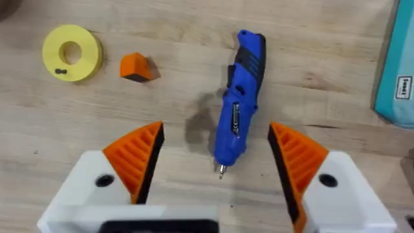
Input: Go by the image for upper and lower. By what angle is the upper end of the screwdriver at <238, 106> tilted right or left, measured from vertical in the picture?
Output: 13° right
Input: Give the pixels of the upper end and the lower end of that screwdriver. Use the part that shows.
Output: <256, 32> and <221, 178>
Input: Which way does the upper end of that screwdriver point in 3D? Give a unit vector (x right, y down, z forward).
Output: x=0.23, y=-0.97, z=-0.01
